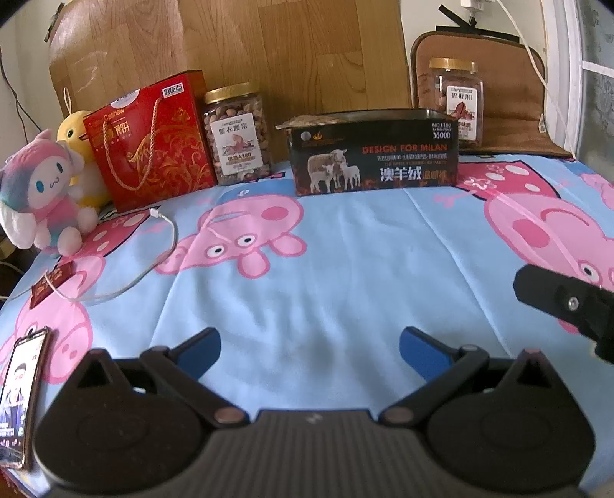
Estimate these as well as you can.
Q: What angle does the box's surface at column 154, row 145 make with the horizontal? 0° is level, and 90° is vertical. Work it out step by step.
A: Normal (right, down, forward): x=0.11, y=0.58, z=-0.81
Up: x=-0.15, y=-0.80, z=-0.59
Result: 90°
